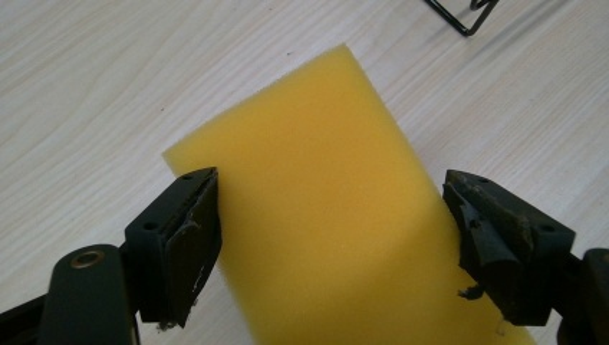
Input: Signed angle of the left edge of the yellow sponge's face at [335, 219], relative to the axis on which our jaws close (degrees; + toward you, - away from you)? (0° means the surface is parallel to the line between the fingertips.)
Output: -3
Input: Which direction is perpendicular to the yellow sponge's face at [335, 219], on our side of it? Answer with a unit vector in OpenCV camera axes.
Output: x=-0.05, y=-0.25, z=-0.97
